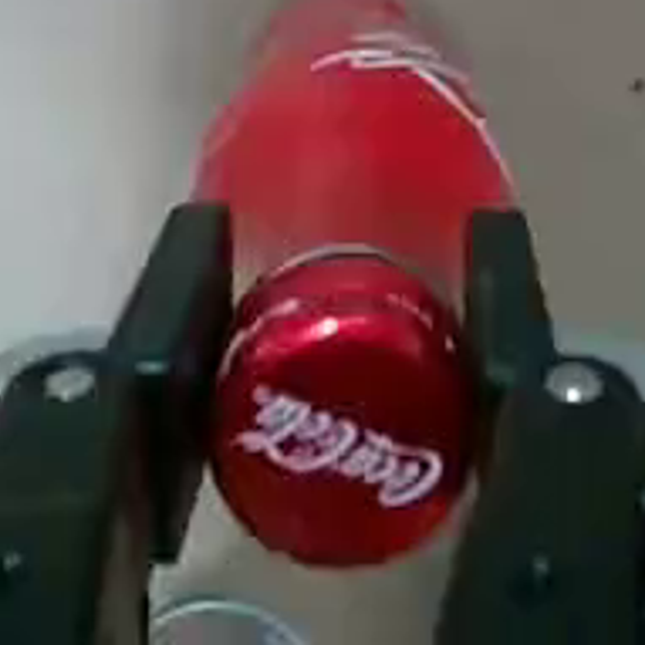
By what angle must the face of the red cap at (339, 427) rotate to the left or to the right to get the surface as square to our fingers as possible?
turn it left by 3°
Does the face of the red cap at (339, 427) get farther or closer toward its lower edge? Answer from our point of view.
farther
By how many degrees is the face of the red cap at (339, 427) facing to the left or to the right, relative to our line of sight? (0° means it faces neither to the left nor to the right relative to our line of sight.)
left by 2°
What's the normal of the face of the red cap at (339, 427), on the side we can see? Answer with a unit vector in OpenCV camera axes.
x=-0.04, y=0.28, z=-0.96
